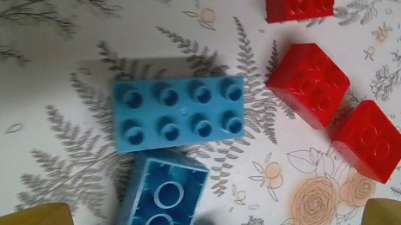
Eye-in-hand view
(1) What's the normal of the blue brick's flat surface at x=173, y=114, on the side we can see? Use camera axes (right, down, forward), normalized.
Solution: x=0.37, y=0.13, z=-0.92
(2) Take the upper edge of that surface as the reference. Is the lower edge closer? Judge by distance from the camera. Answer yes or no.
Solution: No.
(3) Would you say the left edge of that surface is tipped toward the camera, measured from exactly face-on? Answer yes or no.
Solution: Yes.
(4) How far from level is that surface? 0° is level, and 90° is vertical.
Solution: 1 deg.
